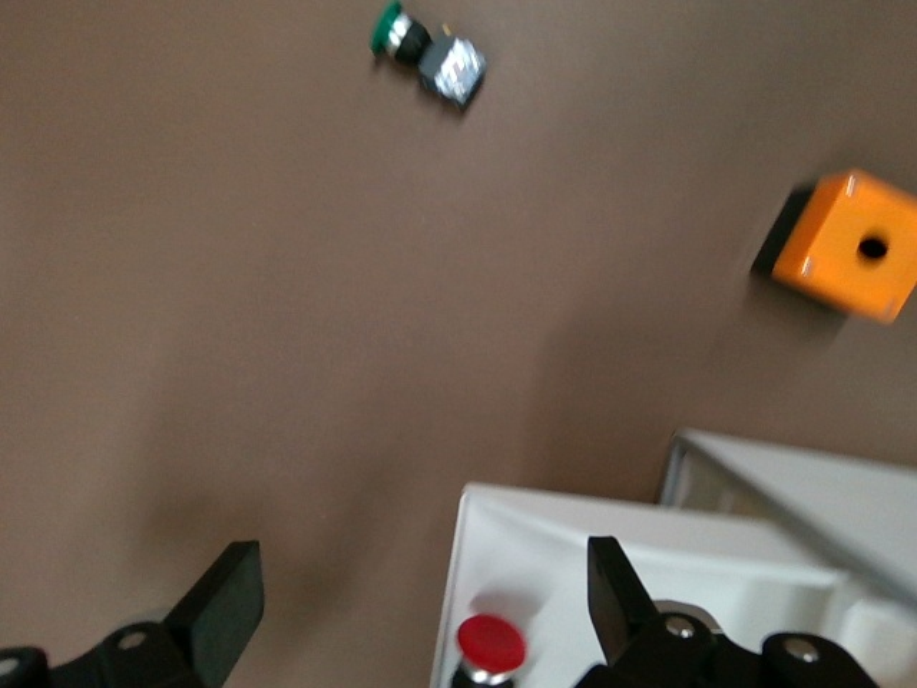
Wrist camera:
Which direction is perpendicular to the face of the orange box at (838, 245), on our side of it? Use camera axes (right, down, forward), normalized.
x=-0.02, y=0.13, z=-0.99
